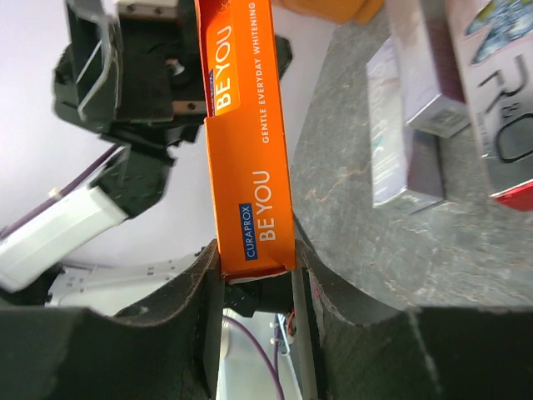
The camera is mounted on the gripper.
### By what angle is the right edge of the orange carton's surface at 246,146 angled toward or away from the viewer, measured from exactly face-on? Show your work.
Normal (right, down, forward): x=0.11, y=-0.08, z=-0.99
Result: away by 3°

